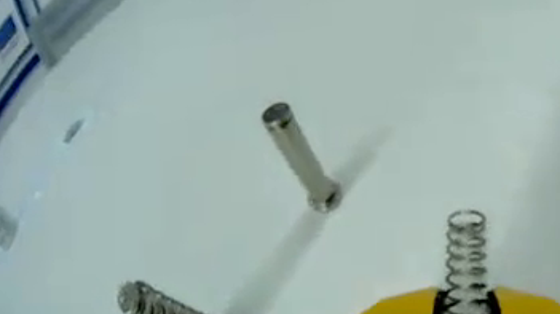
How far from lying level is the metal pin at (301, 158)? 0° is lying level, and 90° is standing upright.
88 degrees

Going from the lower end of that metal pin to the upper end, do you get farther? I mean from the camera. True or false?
False

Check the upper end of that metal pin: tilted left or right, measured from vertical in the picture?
Left

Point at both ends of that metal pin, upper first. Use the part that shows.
(270, 106) and (334, 208)

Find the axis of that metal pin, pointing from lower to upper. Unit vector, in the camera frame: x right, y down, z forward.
x=-0.42, y=-0.59, z=-0.69

